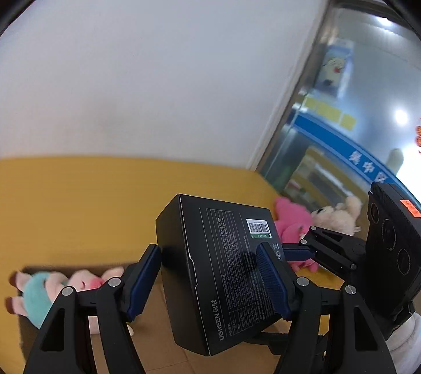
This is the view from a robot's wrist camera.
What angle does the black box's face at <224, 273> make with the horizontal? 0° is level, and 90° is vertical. 23°
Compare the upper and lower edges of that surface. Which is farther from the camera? the upper edge
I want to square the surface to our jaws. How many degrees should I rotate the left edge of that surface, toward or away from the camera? turn it away from the camera by 32°
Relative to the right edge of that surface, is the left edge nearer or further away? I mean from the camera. nearer
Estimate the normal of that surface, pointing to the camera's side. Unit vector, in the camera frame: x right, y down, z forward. x=0.54, y=-0.51, z=-0.67
